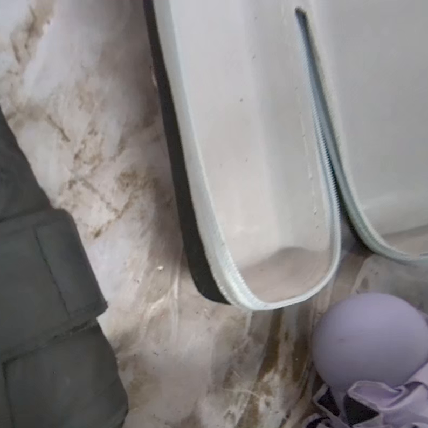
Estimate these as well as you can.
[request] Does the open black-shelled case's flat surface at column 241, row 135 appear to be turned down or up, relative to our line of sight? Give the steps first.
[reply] Normal (right, down, forward): [0.50, -0.27, -0.82]
Result: up
